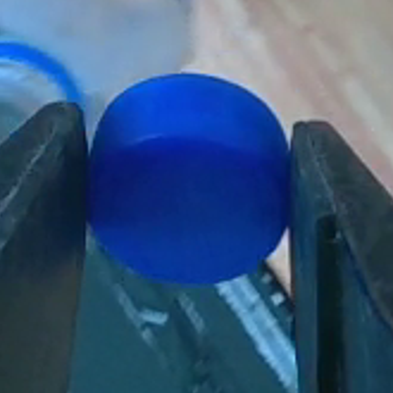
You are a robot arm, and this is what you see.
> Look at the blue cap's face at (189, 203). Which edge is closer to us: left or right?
the right edge
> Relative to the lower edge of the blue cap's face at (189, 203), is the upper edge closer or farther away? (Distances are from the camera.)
closer
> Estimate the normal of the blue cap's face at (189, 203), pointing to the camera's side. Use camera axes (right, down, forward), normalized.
(-0.11, 0.55, -0.83)
